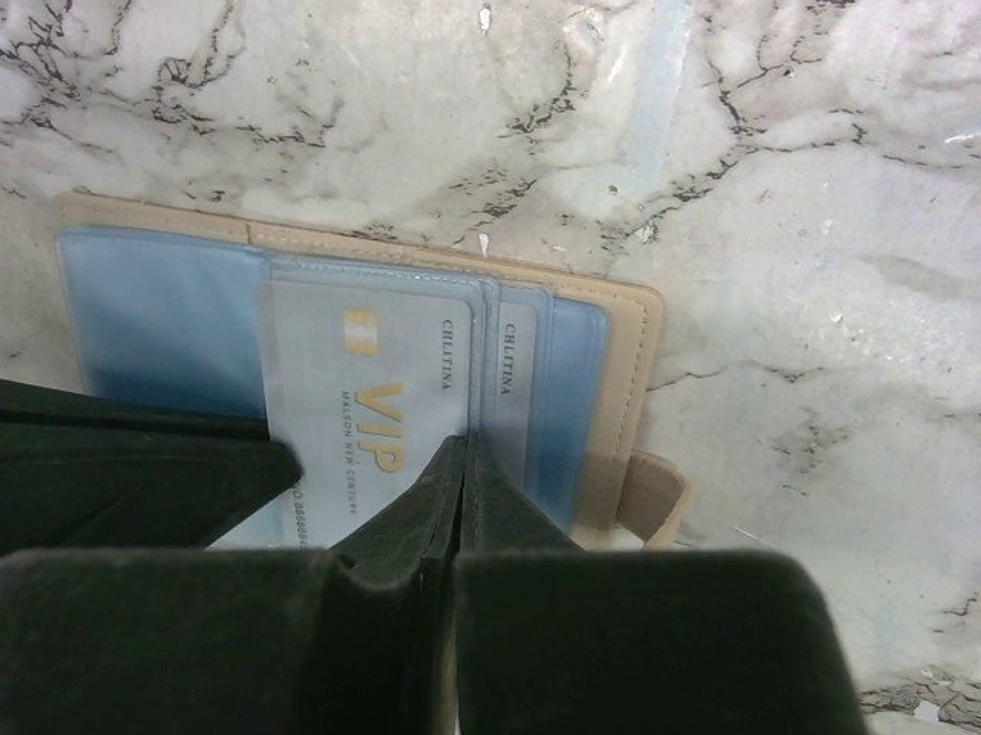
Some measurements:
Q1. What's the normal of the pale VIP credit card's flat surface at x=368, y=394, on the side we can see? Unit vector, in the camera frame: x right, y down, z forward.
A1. [-0.21, 0.35, -0.92]

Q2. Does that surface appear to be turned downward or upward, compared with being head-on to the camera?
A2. down

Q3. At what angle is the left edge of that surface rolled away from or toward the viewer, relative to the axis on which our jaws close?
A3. away by 12°

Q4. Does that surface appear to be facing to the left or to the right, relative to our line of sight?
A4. left

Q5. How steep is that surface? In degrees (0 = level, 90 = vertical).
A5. 4°

